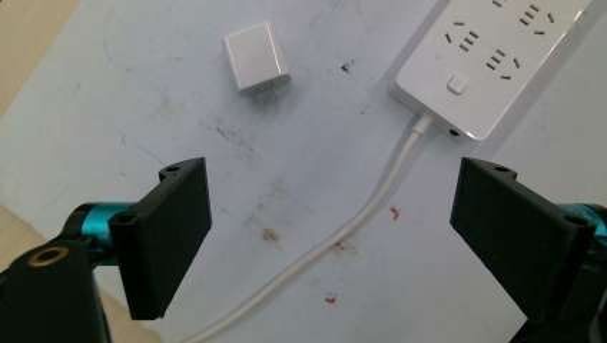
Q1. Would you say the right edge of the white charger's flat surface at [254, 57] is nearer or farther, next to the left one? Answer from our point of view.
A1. Nearer

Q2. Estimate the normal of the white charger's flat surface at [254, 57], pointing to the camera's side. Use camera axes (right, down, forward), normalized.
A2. [-0.08, -0.02, -1.00]

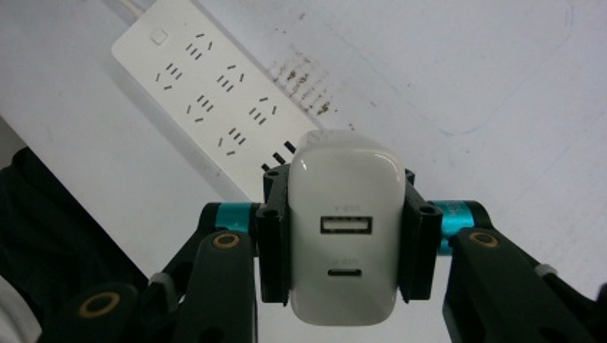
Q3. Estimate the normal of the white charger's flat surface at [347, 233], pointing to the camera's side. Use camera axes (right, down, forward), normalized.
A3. [0.00, 0.22, -0.98]

